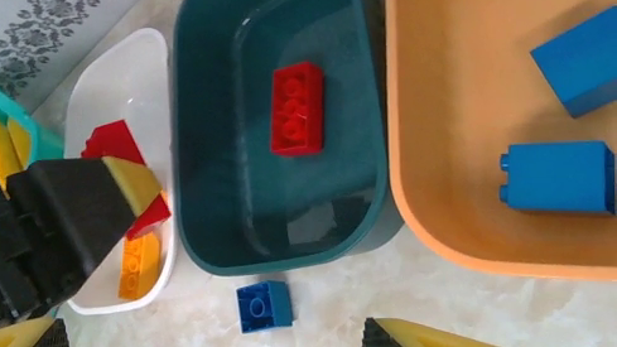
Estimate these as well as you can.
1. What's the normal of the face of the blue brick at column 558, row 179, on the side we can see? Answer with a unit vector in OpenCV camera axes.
x=-0.56, y=-0.16, z=-0.81
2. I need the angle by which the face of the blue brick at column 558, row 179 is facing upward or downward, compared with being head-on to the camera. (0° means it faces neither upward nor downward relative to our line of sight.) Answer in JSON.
{"direction": "up", "degrees": 9}
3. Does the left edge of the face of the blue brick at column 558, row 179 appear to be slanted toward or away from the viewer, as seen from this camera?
away
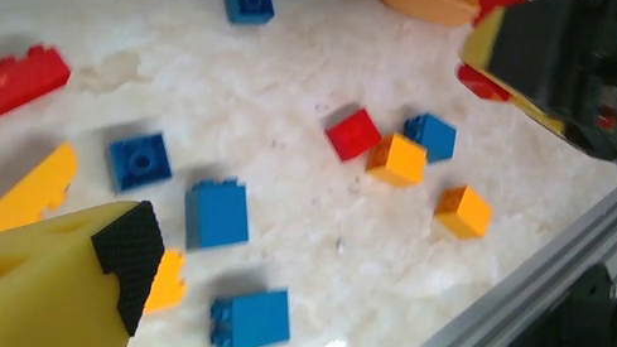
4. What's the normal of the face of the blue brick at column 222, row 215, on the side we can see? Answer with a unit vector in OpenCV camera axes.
x=0.45, y=-0.14, z=-0.88
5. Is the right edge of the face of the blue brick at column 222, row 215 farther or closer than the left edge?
farther
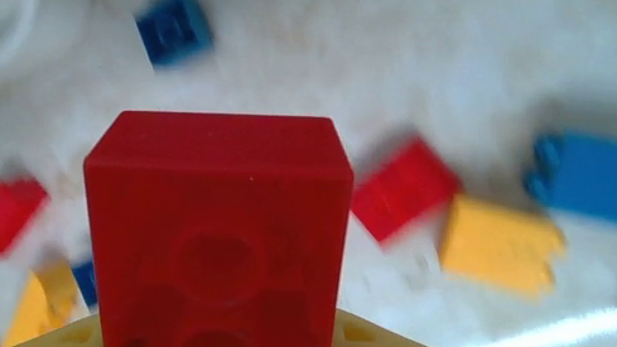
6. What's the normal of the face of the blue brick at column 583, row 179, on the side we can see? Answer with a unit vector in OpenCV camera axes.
x=-0.21, y=0.15, z=-0.97
